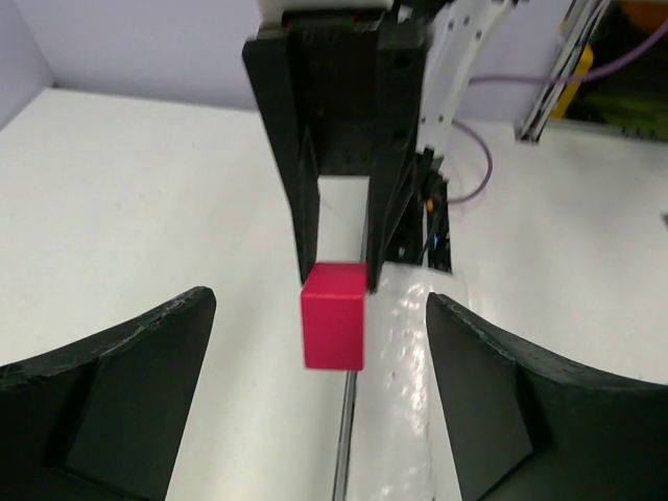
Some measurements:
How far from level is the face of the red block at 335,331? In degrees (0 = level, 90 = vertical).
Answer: 60 deg
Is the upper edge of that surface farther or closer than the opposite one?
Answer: closer
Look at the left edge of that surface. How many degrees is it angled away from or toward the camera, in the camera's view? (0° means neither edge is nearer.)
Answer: 6 deg away
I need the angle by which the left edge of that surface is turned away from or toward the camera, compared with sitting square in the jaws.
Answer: 5 deg away
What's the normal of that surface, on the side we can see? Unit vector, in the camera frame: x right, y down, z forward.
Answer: (-0.09, 0.36, -0.93)
